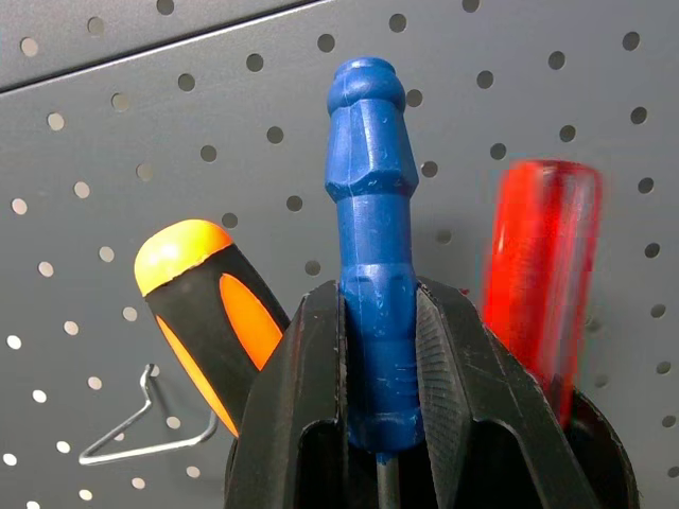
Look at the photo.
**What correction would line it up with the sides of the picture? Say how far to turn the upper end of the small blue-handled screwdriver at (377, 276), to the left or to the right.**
turn it to the right by 3°

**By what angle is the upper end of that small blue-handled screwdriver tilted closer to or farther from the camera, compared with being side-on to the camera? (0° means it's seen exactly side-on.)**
farther from the camera by 7°

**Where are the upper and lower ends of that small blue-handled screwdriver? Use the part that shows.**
(366, 57) and (387, 507)

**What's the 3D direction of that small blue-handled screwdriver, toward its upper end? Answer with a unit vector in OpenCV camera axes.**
(-0.03, -0.99, 0.15)

